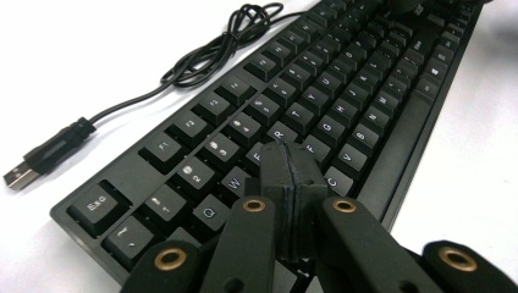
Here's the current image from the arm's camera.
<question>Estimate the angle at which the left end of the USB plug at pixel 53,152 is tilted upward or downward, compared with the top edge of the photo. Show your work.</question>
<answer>Ends: left 7,185; right 90,123
Result: 37° down</answer>
